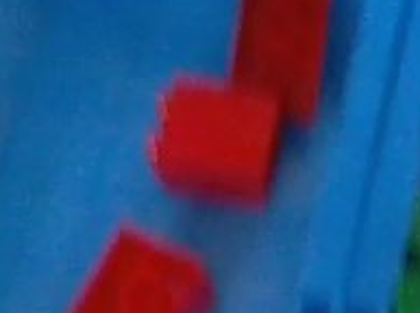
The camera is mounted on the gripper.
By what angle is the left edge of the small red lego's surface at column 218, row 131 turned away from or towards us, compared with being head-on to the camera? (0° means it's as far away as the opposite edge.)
away from us by 7 degrees
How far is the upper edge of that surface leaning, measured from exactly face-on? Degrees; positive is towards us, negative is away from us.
-22
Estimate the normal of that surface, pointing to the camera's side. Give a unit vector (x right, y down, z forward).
x=-0.13, y=-0.35, z=-0.93
